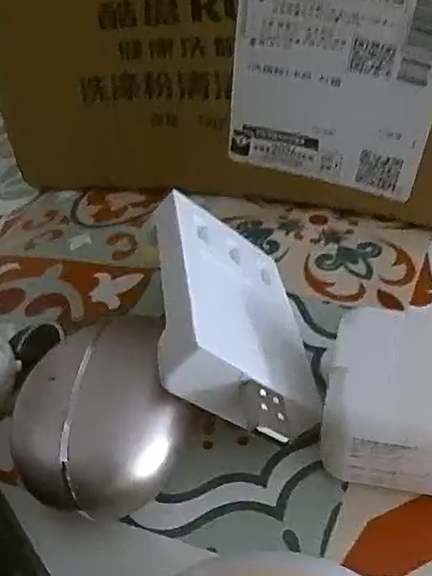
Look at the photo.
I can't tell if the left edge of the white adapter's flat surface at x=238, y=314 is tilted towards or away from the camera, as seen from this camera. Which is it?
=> towards the camera
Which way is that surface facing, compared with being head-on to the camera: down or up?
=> up
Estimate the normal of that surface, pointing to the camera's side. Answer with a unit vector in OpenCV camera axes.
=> [0.68, -0.63, -0.38]
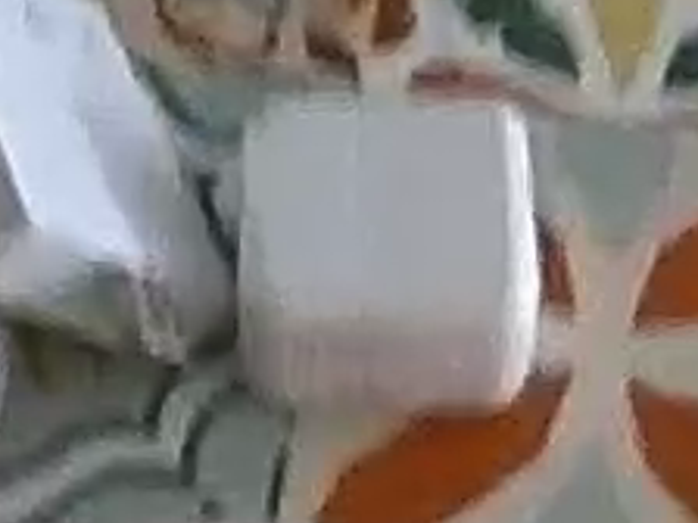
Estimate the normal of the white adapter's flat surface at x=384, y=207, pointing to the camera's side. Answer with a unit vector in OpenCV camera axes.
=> [0.03, -0.57, -0.82]
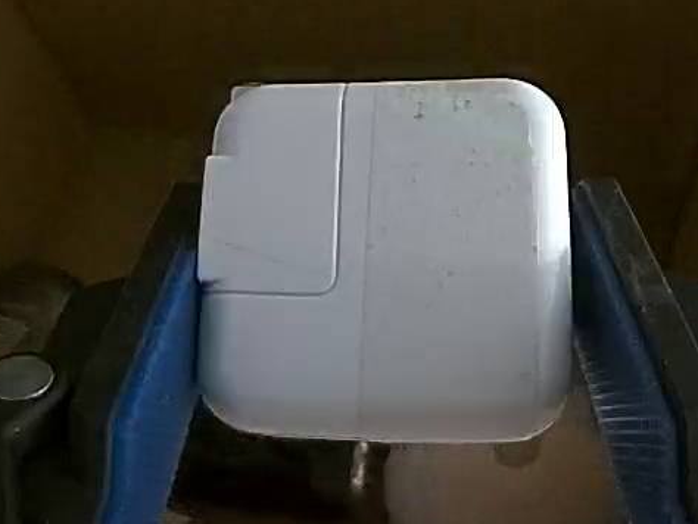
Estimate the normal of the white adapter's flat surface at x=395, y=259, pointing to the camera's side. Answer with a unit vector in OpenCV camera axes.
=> [-0.12, -0.13, -0.98]
